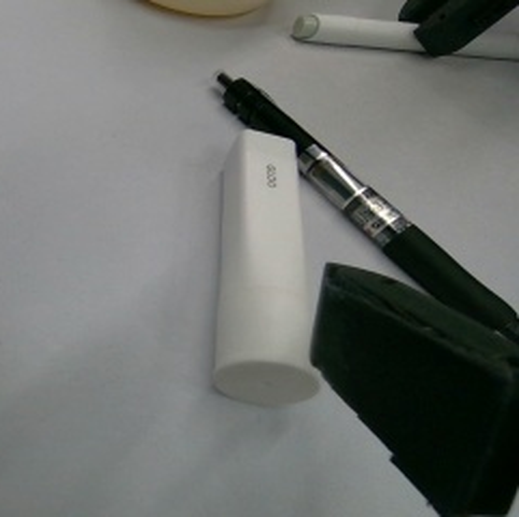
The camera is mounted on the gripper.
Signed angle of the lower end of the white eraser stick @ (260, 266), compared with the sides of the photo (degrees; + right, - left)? -1
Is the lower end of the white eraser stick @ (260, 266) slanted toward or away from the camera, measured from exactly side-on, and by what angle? toward by 42°
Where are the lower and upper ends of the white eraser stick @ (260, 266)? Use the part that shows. (258, 404) and (261, 128)
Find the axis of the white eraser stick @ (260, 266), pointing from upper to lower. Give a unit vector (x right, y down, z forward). (-0.01, 0.77, -0.63)
